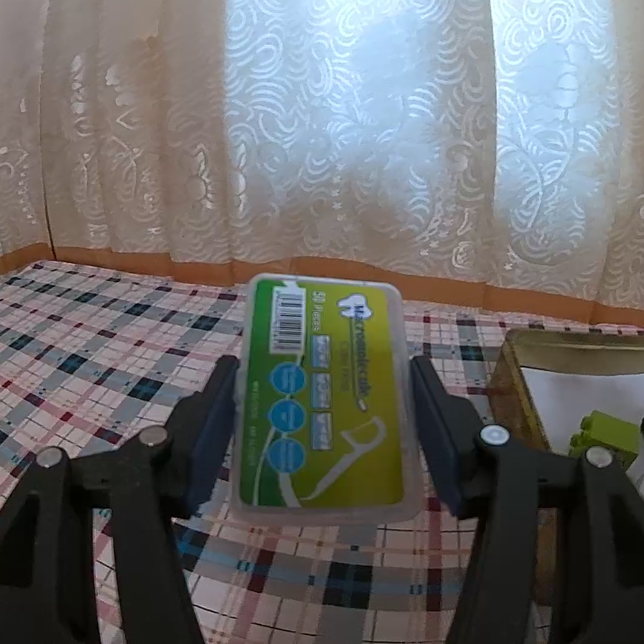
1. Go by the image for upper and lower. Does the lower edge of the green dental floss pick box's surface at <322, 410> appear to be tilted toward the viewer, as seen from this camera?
yes
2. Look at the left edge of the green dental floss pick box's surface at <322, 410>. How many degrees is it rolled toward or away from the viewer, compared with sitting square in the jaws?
toward by 7 degrees
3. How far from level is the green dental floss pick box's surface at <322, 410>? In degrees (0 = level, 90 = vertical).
31 degrees
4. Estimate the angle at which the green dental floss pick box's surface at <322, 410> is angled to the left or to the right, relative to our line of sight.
right by 8 degrees
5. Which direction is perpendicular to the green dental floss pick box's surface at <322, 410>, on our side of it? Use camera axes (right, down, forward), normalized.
[0.13, -0.47, -0.87]
